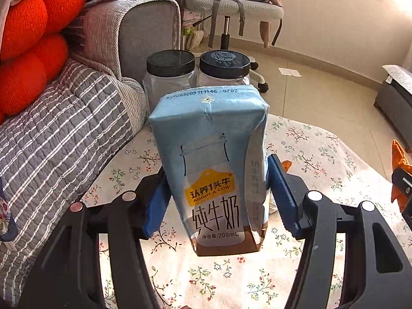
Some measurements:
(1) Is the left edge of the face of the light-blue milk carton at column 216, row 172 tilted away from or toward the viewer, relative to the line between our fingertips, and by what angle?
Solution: toward the viewer by 6°
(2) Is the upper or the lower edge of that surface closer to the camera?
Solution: the upper edge
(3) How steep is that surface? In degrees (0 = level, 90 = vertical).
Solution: 67°
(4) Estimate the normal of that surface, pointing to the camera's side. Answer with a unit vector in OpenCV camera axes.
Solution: x=0.03, y=0.46, z=-0.89
